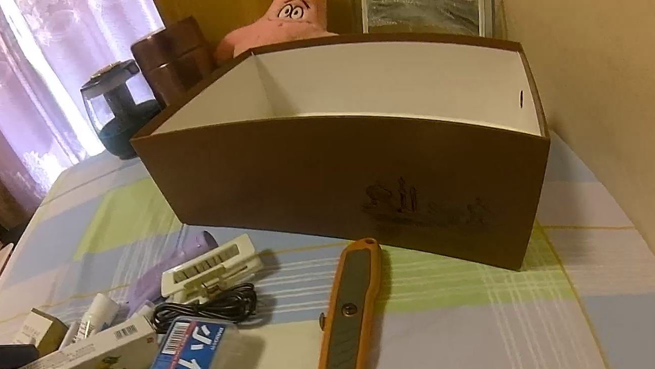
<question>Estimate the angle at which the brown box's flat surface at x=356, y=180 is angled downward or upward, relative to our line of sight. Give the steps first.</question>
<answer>Normal (right, down, forward): (-0.34, 0.61, -0.71)
Result: 39 degrees down</answer>
